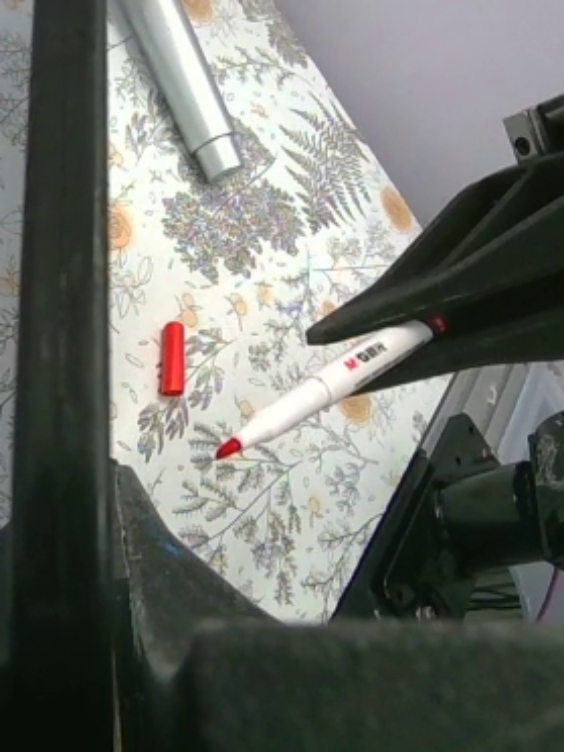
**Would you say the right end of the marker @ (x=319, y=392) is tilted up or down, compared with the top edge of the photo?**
Up.

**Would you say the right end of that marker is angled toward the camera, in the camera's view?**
No.

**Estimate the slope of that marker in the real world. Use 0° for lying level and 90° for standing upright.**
19 degrees.

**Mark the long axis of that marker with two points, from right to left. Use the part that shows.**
(x=427, y=322) and (x=216, y=457)

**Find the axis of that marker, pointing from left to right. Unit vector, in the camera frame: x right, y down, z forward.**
x=0.69, y=-0.43, z=0.59

